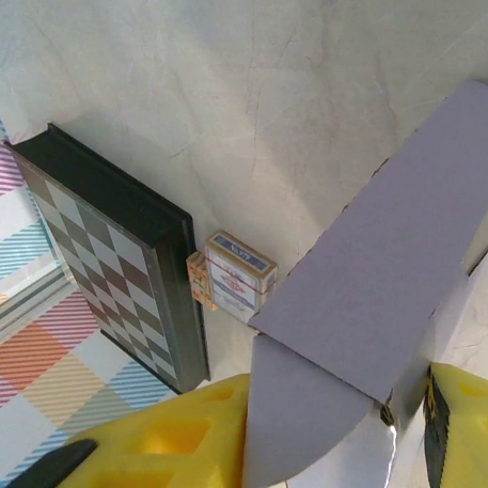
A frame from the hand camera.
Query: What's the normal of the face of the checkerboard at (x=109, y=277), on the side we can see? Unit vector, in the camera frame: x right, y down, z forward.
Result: x=-0.65, y=0.59, z=-0.49
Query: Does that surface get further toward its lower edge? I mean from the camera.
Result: Yes
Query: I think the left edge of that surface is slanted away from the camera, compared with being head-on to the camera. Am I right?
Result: Yes
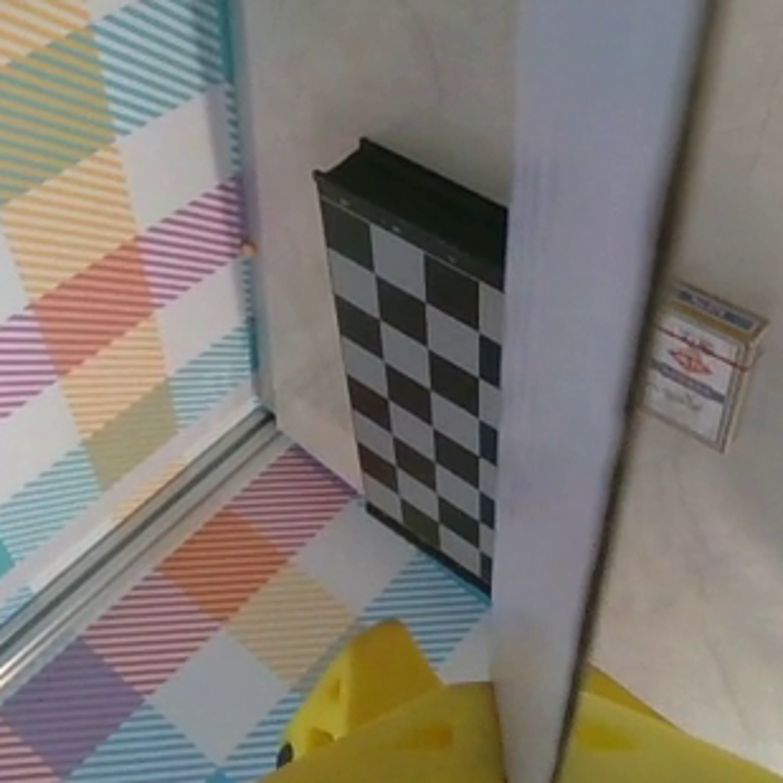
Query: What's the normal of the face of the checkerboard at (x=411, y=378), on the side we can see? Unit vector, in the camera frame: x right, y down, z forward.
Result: x=-0.65, y=0.61, z=-0.45
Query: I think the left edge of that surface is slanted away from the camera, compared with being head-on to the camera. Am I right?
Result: Yes
